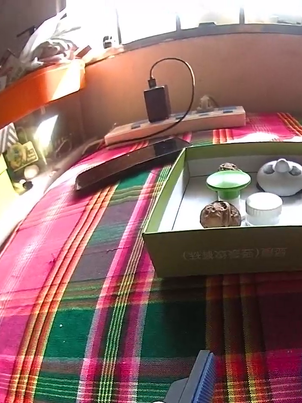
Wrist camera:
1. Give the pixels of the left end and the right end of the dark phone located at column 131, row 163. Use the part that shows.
column 74, row 188 and column 190, row 144
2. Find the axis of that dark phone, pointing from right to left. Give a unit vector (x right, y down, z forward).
(-0.93, 0.35, -0.13)
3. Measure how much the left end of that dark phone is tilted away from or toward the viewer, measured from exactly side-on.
6 deg toward the viewer
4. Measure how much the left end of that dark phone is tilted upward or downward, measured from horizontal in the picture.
21 deg downward
